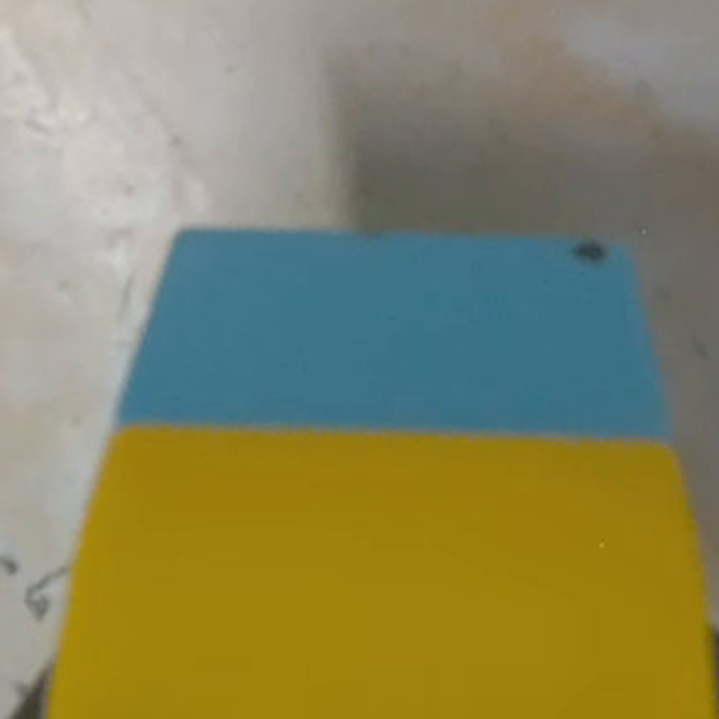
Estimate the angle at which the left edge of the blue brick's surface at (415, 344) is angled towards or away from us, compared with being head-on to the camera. Towards us by 2 deg
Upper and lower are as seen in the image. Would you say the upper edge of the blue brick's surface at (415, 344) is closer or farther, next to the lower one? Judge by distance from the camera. Farther
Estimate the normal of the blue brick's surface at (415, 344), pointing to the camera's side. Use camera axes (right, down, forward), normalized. (0.00, -0.68, -0.73)
